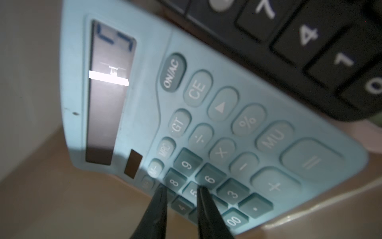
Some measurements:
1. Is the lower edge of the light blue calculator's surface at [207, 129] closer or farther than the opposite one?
Farther
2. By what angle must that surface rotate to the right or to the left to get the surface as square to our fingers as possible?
Turn it right by 14 degrees
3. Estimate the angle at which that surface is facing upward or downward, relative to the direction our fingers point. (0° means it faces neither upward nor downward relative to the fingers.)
Down by 1 degree
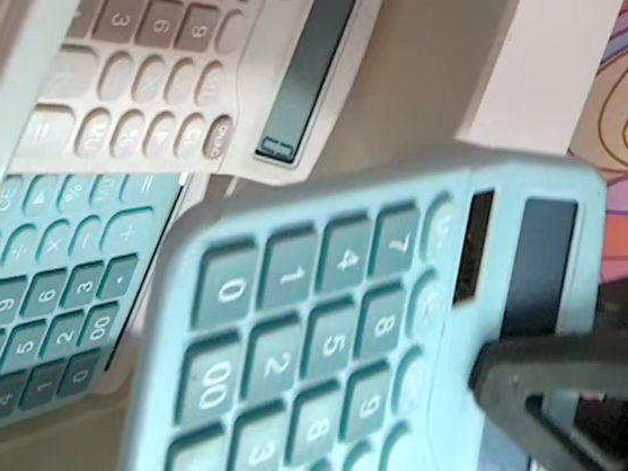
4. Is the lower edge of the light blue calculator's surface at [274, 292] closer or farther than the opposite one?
Farther
